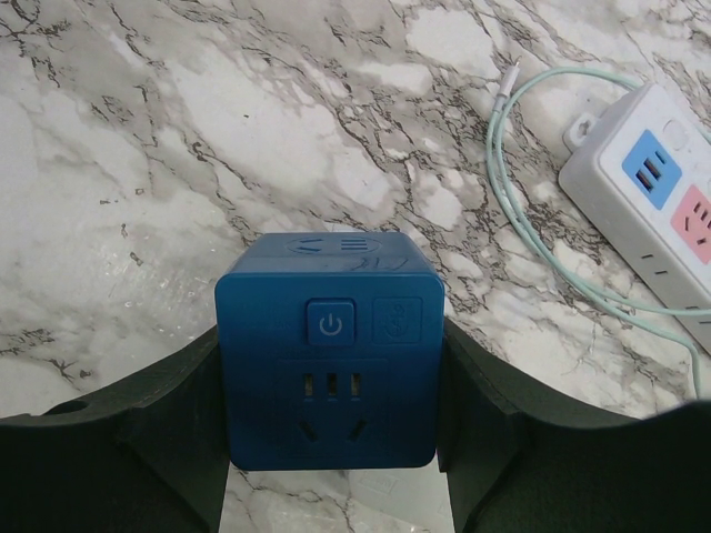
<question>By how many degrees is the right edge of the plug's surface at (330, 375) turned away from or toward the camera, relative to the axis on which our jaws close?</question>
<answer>5 degrees away</answer>
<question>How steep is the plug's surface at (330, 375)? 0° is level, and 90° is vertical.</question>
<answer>25 degrees</answer>
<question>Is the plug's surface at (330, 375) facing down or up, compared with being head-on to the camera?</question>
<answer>down</answer>
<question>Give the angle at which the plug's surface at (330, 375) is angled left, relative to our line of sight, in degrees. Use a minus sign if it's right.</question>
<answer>-1</answer>
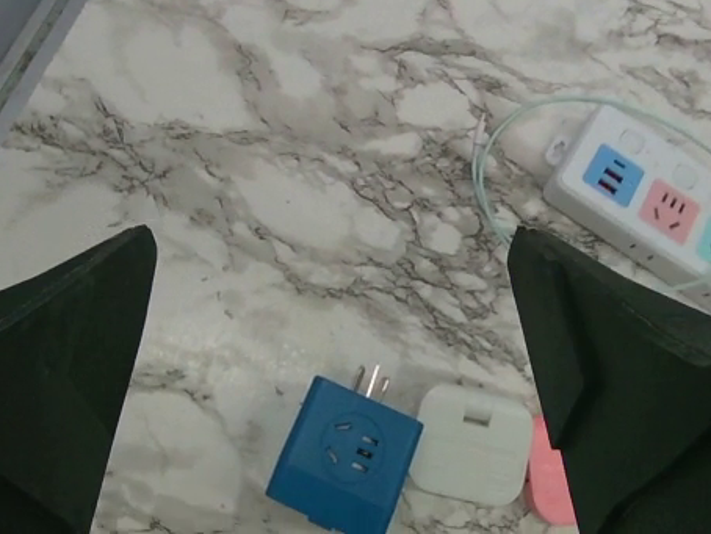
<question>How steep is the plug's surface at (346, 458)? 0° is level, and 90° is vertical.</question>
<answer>1 degree</answer>
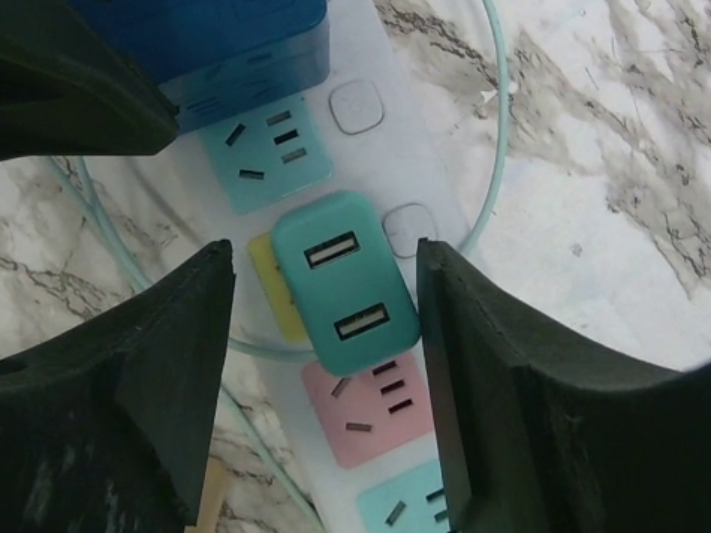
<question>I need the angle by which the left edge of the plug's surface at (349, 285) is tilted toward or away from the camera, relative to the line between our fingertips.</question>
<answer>3 degrees toward</answer>
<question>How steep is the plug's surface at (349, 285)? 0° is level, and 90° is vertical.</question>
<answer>3 degrees</answer>
